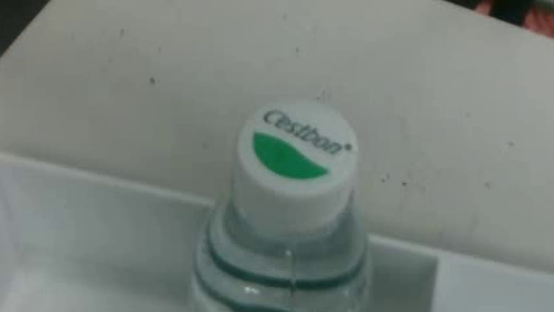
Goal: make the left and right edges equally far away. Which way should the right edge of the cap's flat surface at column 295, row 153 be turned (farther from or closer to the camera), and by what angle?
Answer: Turn it 2° closer to the camera
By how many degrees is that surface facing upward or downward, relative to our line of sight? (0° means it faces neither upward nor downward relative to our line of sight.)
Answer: 35° upward
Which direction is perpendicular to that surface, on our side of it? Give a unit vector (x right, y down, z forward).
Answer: x=0.00, y=-0.57, z=-0.82
